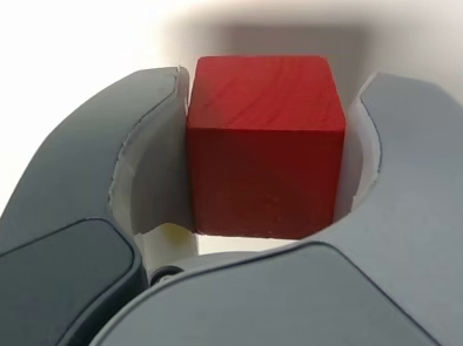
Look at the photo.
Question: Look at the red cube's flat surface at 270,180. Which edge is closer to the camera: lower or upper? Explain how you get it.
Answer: Normal (right, down, forward): [-0.12, 0.56, -0.82]
Result: The upper edge.

